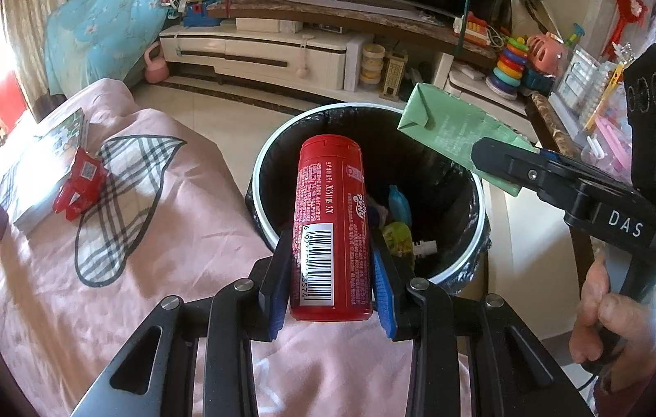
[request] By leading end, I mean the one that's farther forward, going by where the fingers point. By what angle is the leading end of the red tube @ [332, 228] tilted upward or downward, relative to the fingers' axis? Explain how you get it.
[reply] Ends: upper [334, 134]; lower [329, 321]
Axis, lower to upper (right, down, forward): (0.03, -0.89, 0.46)
Fingers: (0.00, -0.40, 0.92)
Result: 39 degrees upward.
